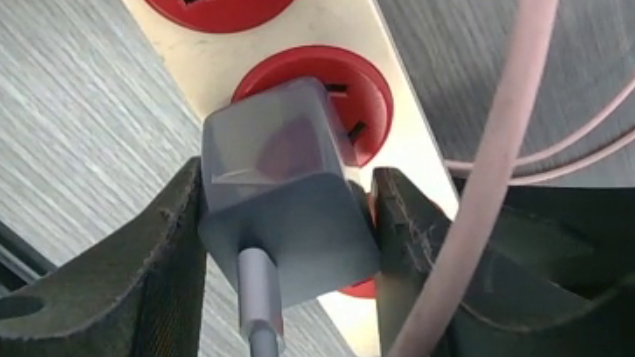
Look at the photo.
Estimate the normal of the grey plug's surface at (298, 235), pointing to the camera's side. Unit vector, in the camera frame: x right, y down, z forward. x=0.14, y=0.59, z=-0.80
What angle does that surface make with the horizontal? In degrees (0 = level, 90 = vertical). 8°.
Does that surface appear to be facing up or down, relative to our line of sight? Down.
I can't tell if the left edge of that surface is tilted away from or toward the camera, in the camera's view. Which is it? Toward the camera.
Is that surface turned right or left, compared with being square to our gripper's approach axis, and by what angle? Right by 7°.
